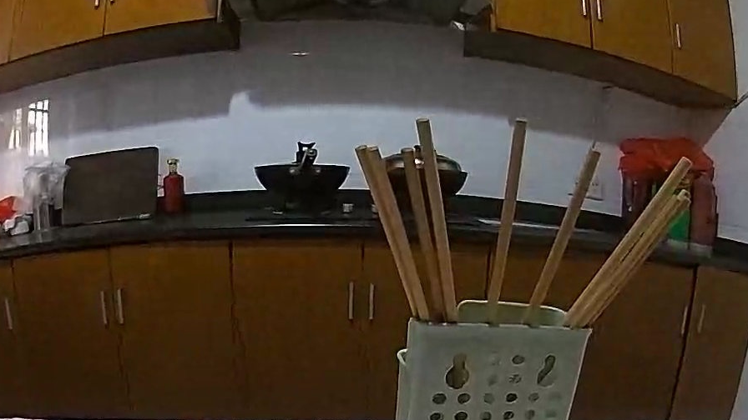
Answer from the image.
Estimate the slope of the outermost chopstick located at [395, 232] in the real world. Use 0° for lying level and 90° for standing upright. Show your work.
Ends: upper [365, 145]; lower [422, 321]
Axis, lower to upper (right, down, forward): x=-0.29, y=-0.87, z=-0.39
Up: x=0.04, y=-1.00, z=-0.02
Result: 60 degrees
